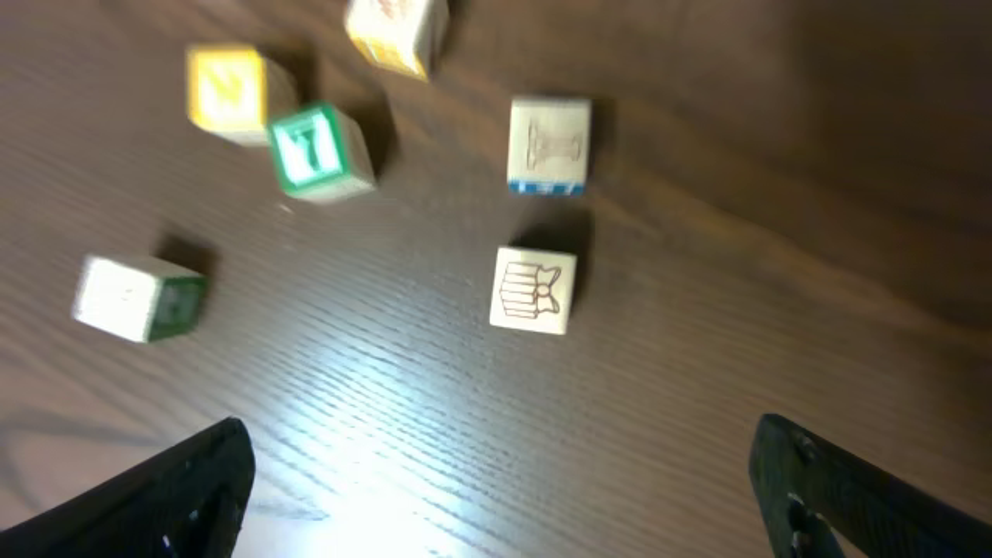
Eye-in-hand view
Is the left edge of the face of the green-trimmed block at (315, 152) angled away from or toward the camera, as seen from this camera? Away
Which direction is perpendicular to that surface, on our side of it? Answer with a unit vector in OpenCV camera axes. (-0.09, -0.01, -1.00)
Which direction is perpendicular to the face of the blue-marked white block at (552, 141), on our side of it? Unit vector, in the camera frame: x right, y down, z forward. (-0.10, 0.01, -0.99)
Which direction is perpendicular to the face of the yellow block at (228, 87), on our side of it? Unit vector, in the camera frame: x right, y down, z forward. (-0.11, -0.06, -0.99)
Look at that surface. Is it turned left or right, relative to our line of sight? Left
